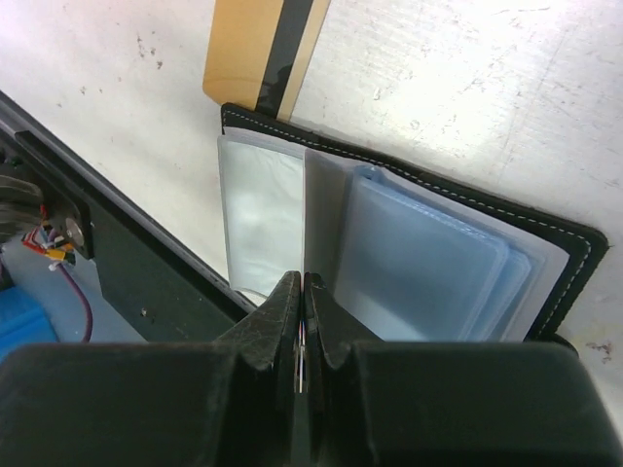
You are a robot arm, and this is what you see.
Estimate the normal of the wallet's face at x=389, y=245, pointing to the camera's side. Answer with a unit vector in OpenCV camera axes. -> x=-0.65, y=0.37, z=-0.66
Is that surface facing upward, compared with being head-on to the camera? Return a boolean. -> false
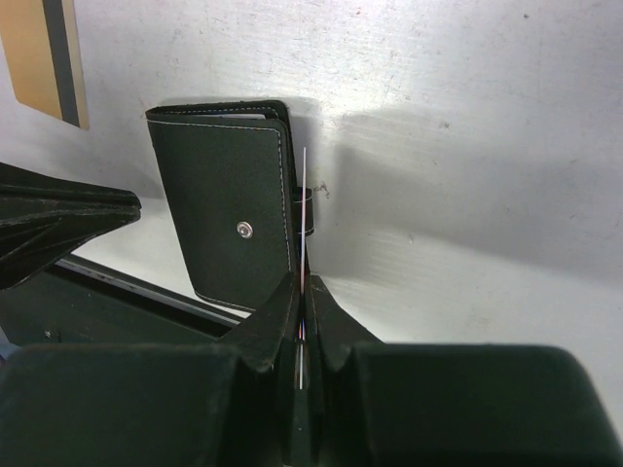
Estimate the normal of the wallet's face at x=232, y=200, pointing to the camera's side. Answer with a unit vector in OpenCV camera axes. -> x=-0.43, y=0.45, z=-0.78
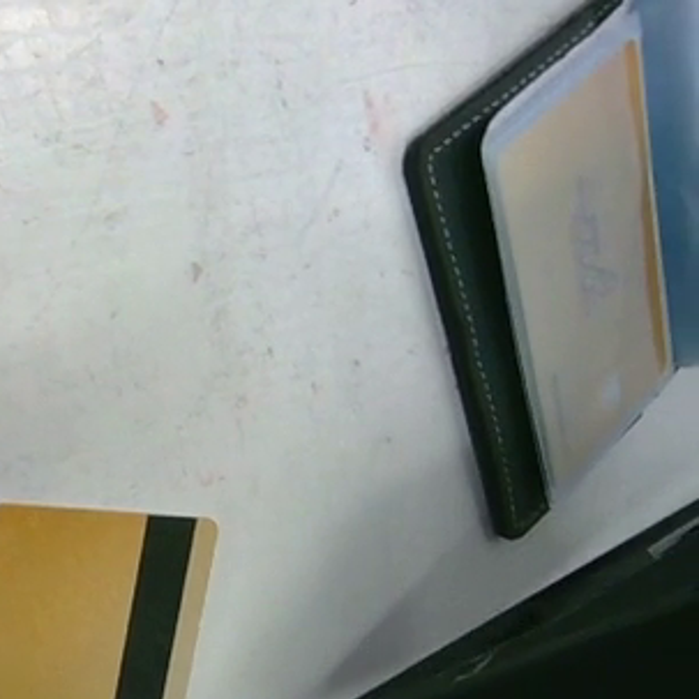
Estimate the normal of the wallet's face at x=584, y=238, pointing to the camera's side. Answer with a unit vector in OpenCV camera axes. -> x=0.79, y=0.05, z=-0.61
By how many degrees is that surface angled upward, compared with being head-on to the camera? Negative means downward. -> -1
